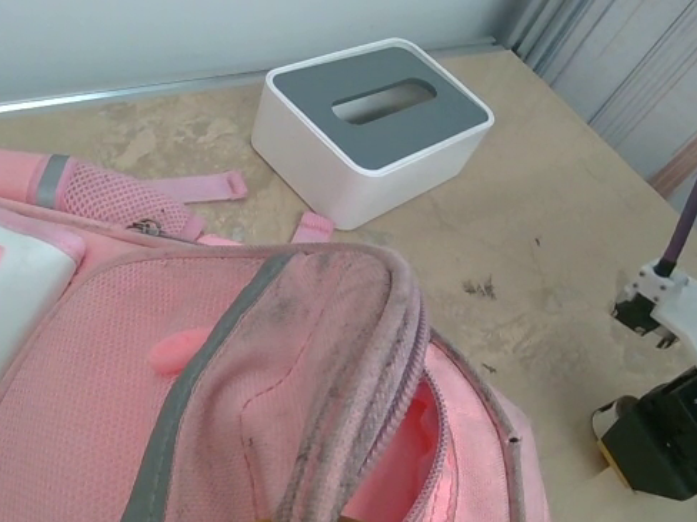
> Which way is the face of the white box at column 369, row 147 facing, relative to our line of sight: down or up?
Up
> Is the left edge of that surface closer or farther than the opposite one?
Closer
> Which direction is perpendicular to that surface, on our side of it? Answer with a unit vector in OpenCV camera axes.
[0.35, -0.62, -0.71]
